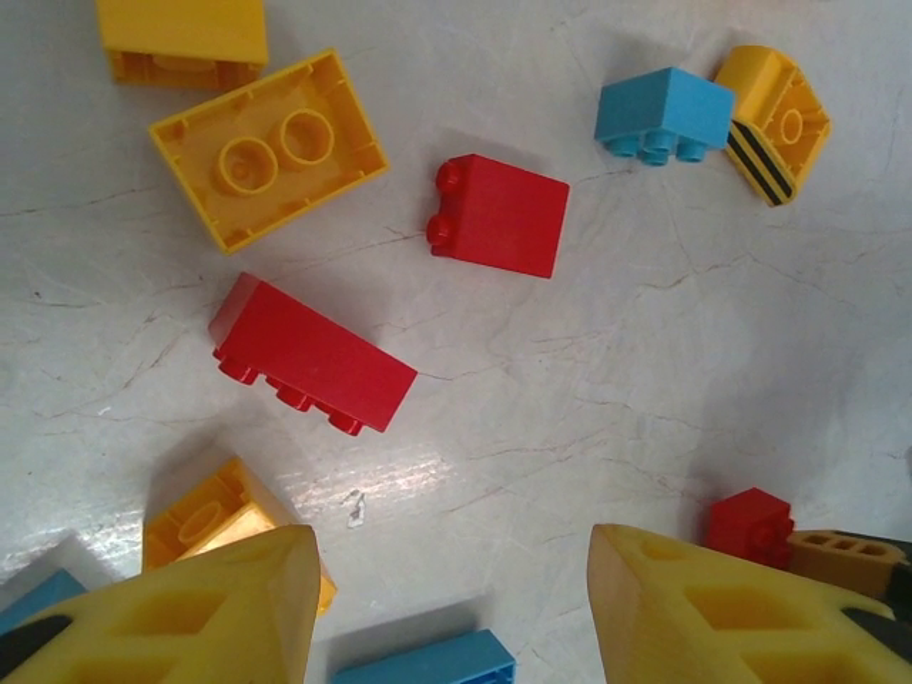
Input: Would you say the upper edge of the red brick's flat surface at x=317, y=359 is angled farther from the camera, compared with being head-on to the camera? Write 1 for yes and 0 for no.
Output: 0
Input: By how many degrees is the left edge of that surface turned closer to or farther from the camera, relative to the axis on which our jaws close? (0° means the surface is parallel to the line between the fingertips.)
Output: 27 degrees closer
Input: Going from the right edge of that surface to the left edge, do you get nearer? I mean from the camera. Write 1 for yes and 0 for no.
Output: 1
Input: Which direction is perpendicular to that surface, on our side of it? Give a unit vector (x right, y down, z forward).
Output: (0.46, 0.19, -0.86)
